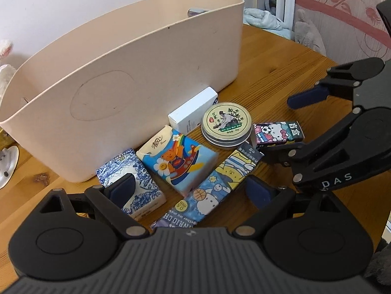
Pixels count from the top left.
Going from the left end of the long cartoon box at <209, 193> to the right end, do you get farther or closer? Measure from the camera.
farther
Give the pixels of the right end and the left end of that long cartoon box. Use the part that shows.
<256, 149> and <159, 234>
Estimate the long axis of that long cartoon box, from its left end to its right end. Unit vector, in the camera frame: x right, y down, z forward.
(0.75, -0.59, 0.31)
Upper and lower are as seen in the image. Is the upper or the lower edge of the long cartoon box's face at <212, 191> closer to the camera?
lower
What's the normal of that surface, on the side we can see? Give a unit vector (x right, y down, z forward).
(-0.07, -0.55, -0.83)
